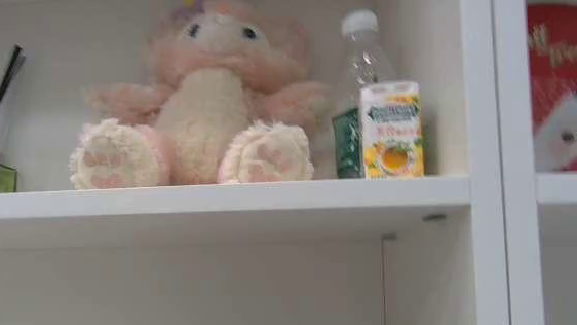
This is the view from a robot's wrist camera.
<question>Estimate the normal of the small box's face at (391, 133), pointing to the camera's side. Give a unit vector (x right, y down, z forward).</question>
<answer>x=-0.12, y=-0.27, z=-0.95</answer>
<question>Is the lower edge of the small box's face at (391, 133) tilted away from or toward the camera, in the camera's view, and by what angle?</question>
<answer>19° toward the camera.</answer>
